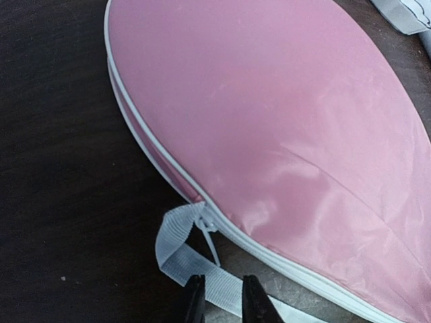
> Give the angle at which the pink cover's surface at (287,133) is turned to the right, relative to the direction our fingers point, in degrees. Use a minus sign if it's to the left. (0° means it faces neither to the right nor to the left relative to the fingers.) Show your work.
Normal (right, down, forward): (0.24, -0.17, -0.95)
Fingers: (0.03, -0.38, 0.92)
Result: 19
